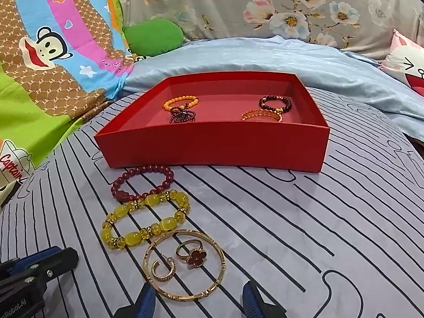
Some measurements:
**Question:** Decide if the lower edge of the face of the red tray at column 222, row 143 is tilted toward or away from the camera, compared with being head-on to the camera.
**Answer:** Away from the camera

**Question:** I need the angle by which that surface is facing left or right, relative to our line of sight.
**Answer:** Left by 11°

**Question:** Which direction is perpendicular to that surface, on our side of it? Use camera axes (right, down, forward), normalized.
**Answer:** (-0.19, 0.60, -0.77)

